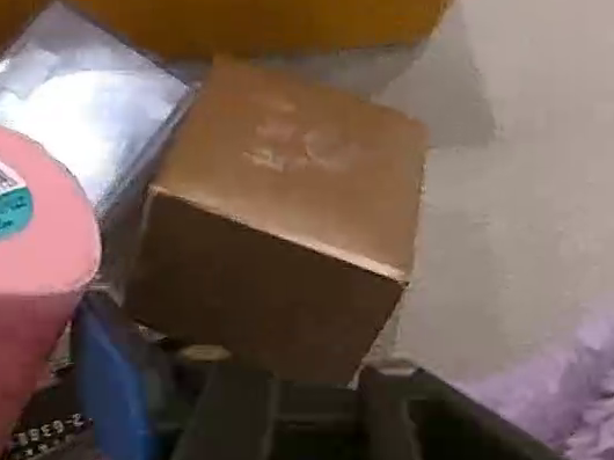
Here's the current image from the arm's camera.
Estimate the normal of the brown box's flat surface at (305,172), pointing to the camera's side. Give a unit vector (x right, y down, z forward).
x=0.24, y=-0.62, z=-0.75
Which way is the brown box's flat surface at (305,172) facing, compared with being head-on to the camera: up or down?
up
